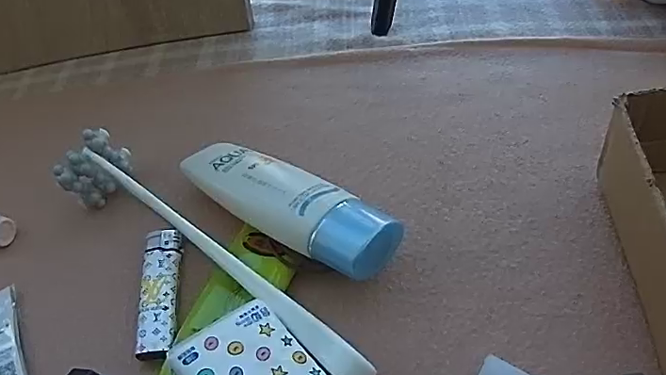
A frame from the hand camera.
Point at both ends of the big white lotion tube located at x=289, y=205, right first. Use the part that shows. x=389, y=262 and x=189, y=148
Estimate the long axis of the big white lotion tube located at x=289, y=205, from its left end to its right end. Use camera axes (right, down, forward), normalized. (0.74, 0.38, -0.55)
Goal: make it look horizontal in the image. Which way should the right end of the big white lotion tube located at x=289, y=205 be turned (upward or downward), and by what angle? turn it 30 degrees upward
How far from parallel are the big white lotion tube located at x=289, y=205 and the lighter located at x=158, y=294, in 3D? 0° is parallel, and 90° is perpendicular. 44 degrees
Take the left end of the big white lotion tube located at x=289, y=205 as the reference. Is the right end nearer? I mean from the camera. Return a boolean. true
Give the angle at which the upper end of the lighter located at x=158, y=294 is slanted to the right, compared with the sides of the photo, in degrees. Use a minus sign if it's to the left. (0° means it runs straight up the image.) 5
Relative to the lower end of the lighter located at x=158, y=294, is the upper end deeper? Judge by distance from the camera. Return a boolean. true
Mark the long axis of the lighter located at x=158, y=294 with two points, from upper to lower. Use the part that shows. x=165, y=228 and x=154, y=360
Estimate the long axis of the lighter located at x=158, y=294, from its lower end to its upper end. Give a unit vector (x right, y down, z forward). (-0.10, -0.73, 0.67)
